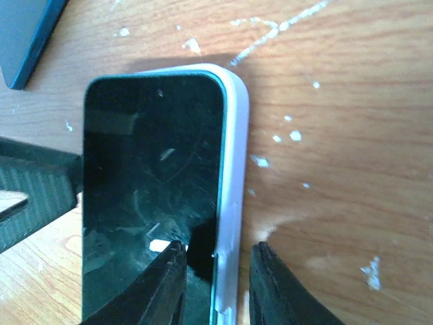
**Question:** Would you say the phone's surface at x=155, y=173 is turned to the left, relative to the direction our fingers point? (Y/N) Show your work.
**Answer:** Normal (right, down, forward): x=-0.47, y=0.07, z=-0.88
Fingers: x=0.01, y=-0.47, z=0.88
Result: Y

